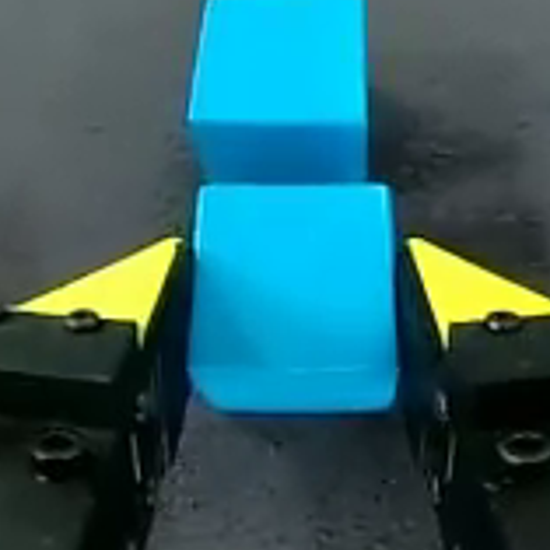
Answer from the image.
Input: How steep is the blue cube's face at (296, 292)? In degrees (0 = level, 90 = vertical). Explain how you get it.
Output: Normal (right, down, forward): [-0.06, -0.37, -0.93]
Up: [-0.09, -0.39, -0.92]
Result: 2 degrees
